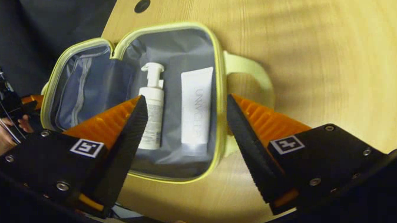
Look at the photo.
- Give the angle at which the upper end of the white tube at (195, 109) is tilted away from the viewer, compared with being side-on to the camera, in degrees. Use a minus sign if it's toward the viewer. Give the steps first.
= Ends: upper (195, 67); lower (194, 151)
Axis, lower to upper (right, down, forward): x=0.00, y=-1.00, z=0.04
Result: 3
